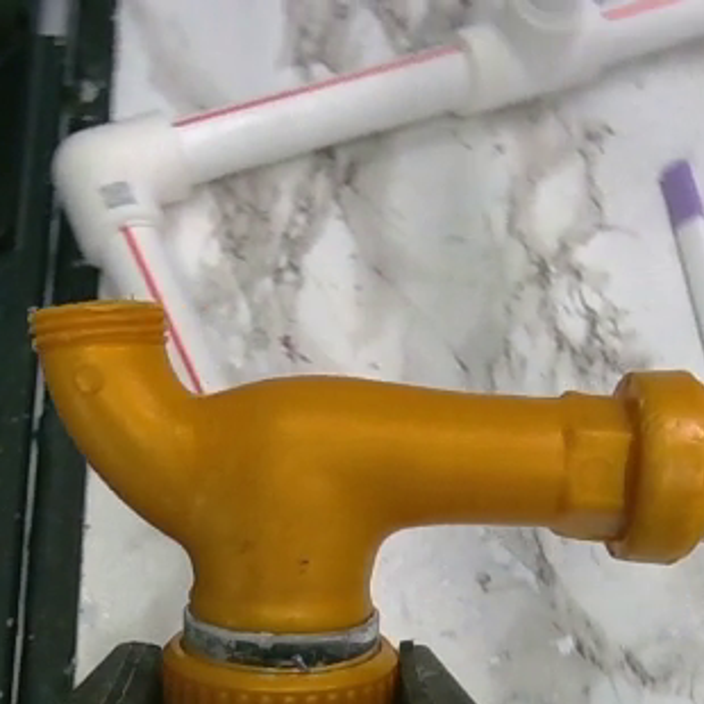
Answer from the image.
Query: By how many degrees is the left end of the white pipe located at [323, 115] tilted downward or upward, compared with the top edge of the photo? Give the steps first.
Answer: Ends: left [182, 154]; right [470, 76]
Result: down by 15 degrees
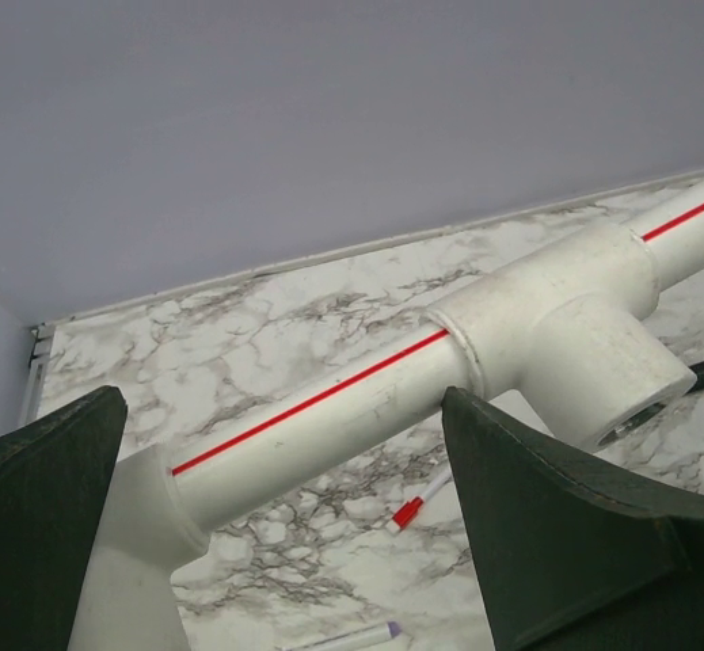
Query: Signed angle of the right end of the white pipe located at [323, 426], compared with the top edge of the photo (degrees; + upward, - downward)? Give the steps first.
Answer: Ends: right [457, 348]; left [184, 506]
Result: 30
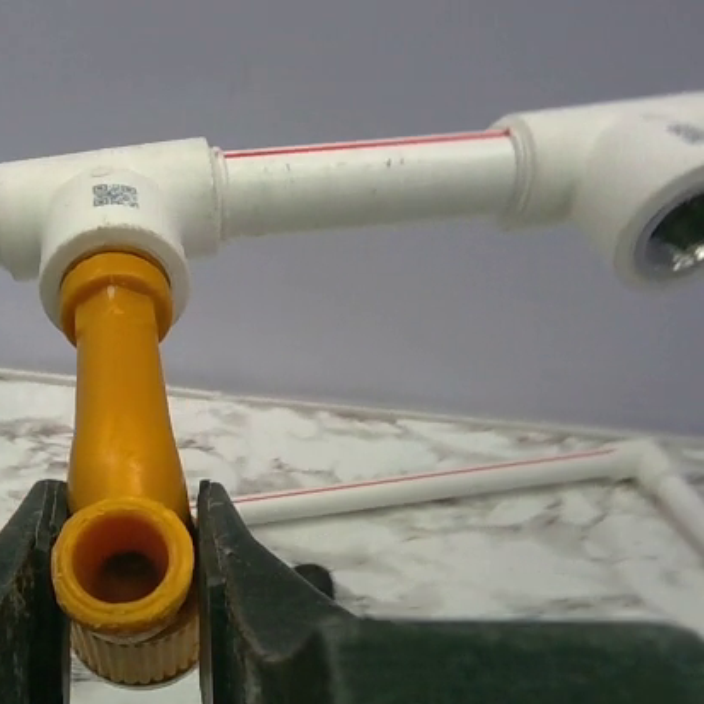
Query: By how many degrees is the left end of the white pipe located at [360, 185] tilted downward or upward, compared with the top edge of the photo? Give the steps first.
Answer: Ends: left [221, 198]; right [515, 171]
Result: down by 5 degrees
